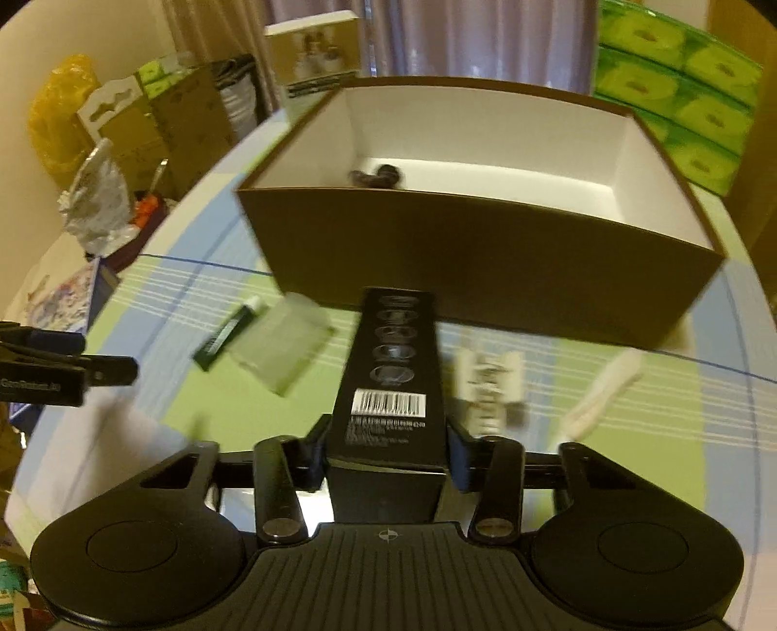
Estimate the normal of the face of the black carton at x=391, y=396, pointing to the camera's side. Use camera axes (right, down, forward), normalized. [0.03, -0.84, -0.55]
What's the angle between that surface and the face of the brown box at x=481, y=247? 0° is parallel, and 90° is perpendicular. 68°
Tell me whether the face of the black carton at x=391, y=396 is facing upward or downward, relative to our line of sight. upward
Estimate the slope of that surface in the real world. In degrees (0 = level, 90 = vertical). 22°
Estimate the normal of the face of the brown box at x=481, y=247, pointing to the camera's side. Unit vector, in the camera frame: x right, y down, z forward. [-0.22, 0.80, -0.56]
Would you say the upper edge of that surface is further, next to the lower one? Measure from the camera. nope
